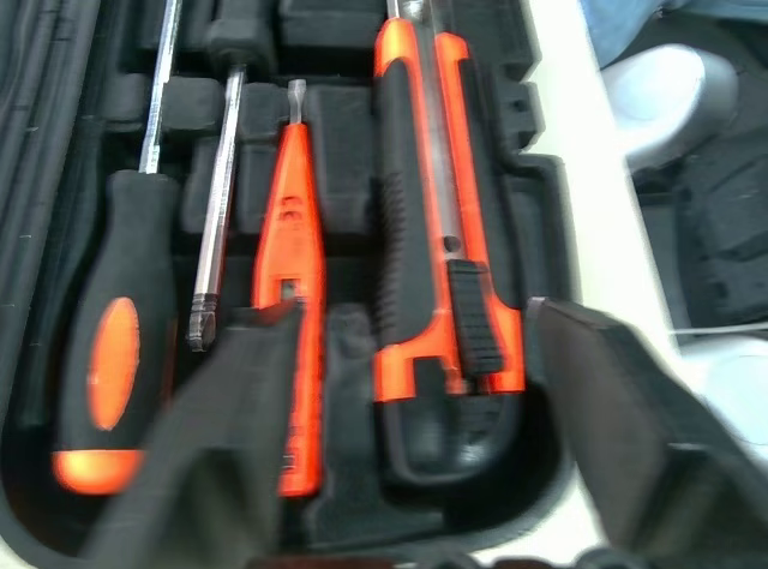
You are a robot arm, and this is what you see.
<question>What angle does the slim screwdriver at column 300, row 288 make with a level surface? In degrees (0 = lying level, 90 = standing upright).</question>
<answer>1°</answer>
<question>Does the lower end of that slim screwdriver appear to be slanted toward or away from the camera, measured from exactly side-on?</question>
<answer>toward the camera</answer>
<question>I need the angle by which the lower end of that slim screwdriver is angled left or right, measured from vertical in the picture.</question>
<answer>right by 4°</answer>
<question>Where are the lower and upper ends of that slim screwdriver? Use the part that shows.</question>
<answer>column 315, row 494 and column 285, row 80</answer>
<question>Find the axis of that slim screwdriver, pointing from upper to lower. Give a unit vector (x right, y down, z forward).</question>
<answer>[0.13, 0.93, -0.34]</answer>
